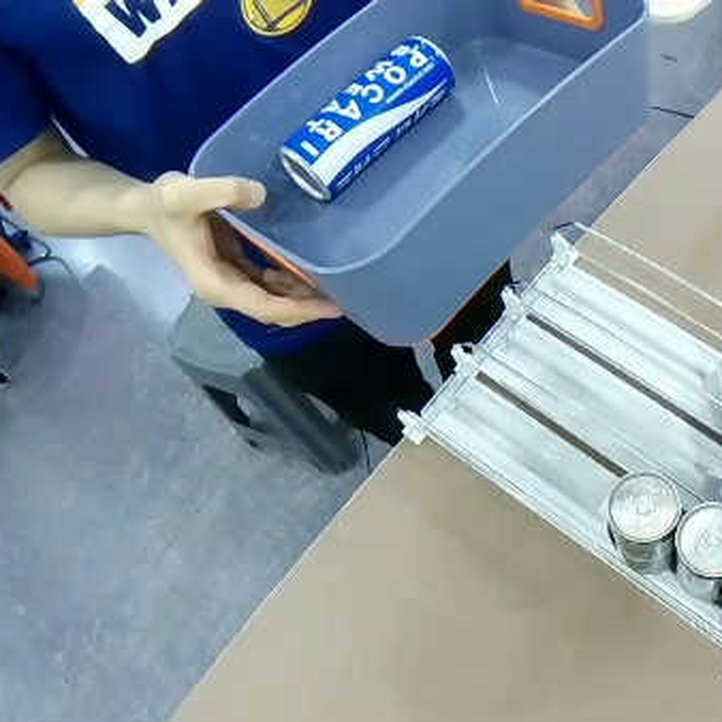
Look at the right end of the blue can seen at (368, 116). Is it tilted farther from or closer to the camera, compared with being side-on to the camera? farther
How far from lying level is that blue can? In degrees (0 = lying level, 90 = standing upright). 3°
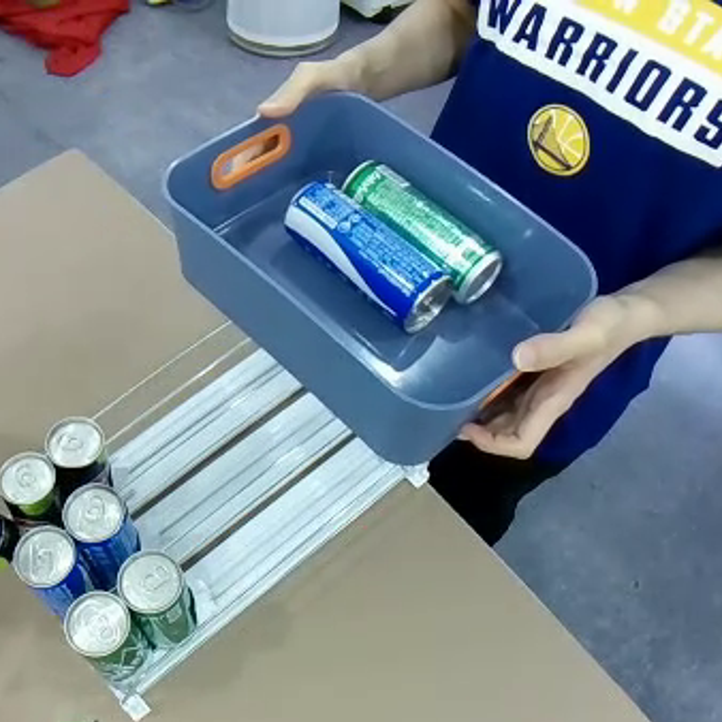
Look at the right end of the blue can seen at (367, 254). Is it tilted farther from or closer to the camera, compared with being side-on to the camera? closer
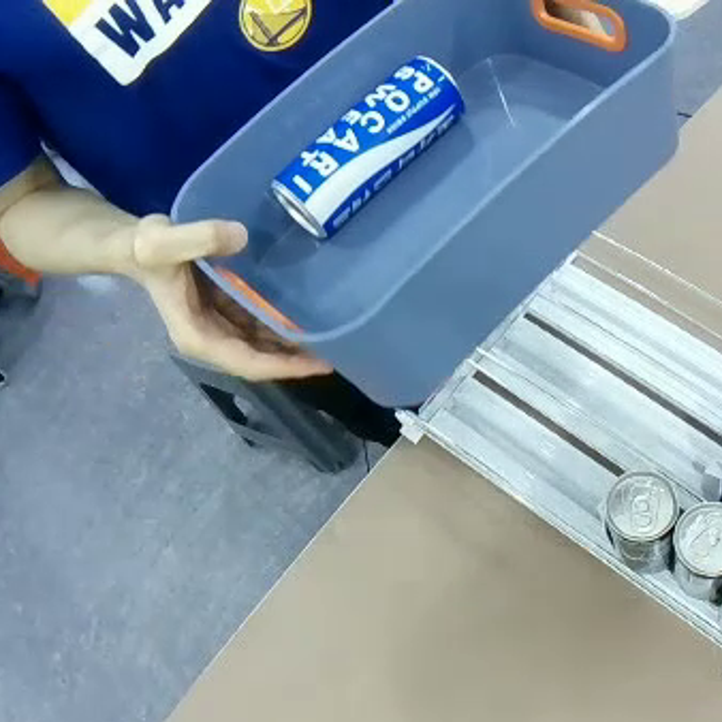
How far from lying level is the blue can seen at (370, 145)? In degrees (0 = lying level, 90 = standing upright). 2°
